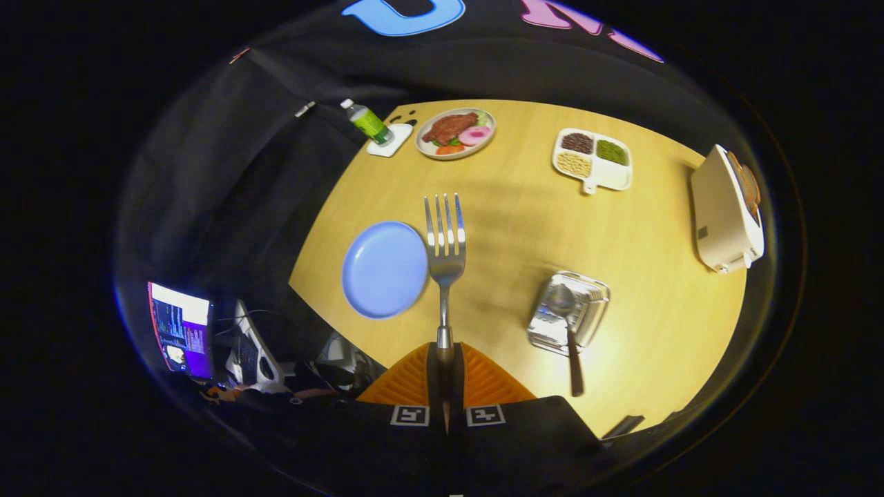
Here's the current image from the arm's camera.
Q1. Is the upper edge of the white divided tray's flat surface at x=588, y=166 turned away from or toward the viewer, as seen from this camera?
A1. Away.

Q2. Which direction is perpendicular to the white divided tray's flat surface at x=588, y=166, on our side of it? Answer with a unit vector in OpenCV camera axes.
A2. x=-0.42, y=-0.28, z=-0.86

